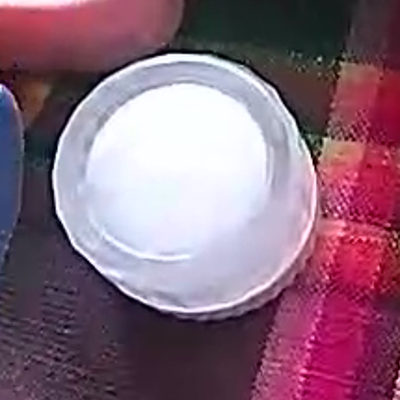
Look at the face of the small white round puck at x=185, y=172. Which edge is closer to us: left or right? the right edge
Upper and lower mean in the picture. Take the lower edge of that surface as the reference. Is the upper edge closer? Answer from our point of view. no
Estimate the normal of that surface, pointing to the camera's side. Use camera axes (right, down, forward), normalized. x=-0.27, y=-0.21, z=-0.94
